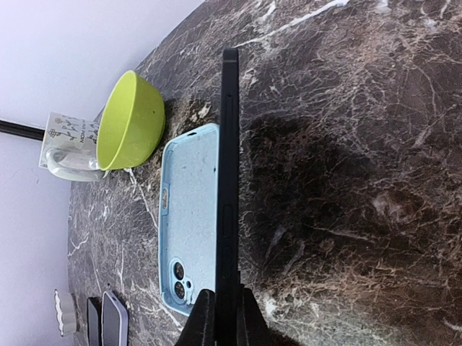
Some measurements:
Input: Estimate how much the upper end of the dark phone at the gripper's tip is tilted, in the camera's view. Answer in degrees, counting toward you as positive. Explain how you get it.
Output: Ends: upper <229, 48>; lower <226, 345>
Axis, lower to upper (right, down, forward): x=0.01, y=-0.96, z=0.29
Result: -16
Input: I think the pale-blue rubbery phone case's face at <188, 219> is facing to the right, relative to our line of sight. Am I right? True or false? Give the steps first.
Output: Normal (right, down, forward): x=-0.67, y=-0.16, z=-0.72
Result: False
